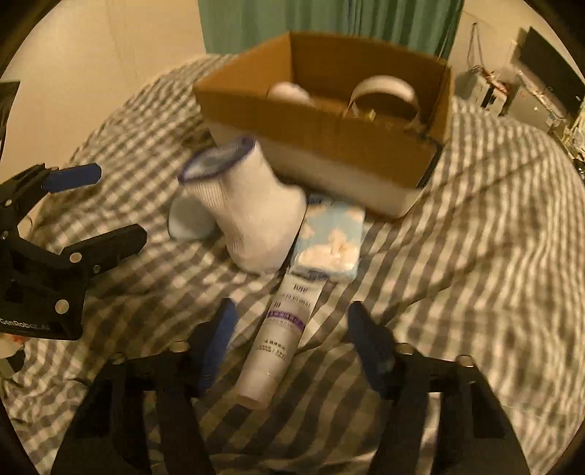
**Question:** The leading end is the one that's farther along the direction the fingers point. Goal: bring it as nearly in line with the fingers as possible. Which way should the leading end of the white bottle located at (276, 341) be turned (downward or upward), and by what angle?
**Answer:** turn it down by 13°

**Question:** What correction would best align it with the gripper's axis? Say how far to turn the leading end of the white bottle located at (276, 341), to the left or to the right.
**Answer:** turn it left by 15°

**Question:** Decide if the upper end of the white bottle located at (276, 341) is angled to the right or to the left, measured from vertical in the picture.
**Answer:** right

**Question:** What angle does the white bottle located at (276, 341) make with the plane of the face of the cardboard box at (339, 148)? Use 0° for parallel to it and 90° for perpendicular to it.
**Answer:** 49°

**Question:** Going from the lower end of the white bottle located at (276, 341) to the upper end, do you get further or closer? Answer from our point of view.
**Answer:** further

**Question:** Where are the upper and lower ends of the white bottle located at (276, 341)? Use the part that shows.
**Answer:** (303, 272) and (248, 408)

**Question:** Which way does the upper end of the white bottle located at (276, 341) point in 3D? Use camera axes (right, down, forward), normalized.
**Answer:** (0.25, -0.42, 0.87)

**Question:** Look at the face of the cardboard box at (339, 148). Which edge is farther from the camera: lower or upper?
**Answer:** lower

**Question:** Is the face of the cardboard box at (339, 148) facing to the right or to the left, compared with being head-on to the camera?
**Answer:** left

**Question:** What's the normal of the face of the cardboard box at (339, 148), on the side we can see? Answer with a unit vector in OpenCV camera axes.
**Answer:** (-0.48, 0.81, -0.33)

